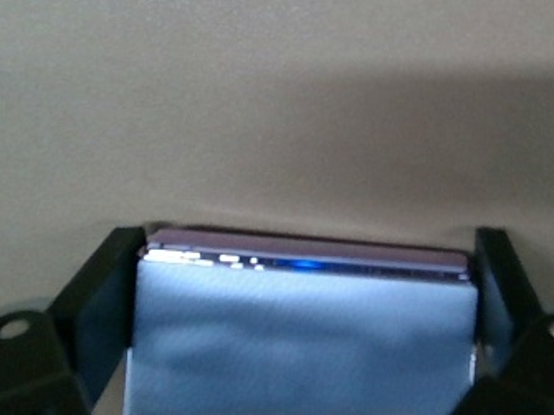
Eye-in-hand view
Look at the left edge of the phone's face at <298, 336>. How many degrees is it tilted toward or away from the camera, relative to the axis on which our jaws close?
3° away from the camera
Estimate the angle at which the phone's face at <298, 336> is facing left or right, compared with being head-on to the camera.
8° left
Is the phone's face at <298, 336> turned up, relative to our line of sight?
nope
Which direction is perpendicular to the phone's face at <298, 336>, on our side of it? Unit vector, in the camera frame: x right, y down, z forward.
[-0.16, 0.30, -0.94]
